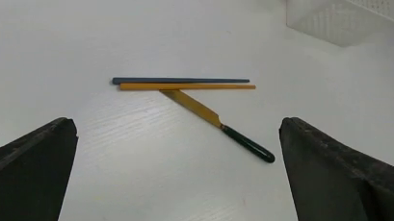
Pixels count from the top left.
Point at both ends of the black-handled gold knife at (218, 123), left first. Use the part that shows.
(164, 85) and (273, 161)
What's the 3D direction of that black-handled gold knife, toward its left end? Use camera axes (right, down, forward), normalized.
(-0.80, -0.56, -0.21)
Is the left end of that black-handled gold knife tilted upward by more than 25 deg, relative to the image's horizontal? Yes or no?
Yes.
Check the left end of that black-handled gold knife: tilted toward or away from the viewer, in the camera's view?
Toward.
